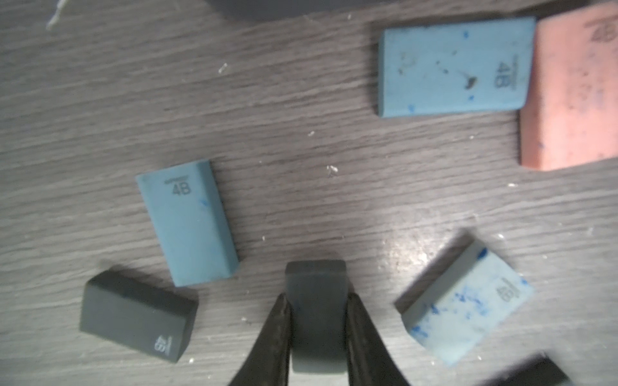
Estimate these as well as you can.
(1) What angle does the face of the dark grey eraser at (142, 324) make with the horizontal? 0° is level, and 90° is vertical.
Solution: 1 deg
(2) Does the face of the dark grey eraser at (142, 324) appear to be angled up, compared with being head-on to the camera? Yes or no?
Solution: No
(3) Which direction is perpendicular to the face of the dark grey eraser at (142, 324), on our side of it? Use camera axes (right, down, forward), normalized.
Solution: x=-0.07, y=0.21, z=-0.97
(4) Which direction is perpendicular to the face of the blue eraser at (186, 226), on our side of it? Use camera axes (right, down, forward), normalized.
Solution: x=-0.07, y=0.23, z=-0.97
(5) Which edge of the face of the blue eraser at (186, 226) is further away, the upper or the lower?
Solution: The lower edge
